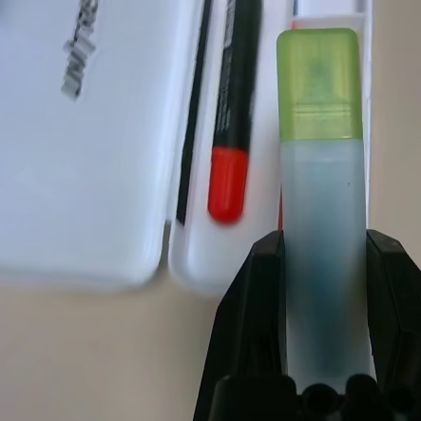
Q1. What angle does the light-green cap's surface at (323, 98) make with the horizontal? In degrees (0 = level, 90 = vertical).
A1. 13 degrees.

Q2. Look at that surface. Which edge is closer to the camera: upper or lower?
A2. Lower.

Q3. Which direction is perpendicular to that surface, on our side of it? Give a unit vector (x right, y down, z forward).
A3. x=-0.21, y=-0.11, z=-0.97

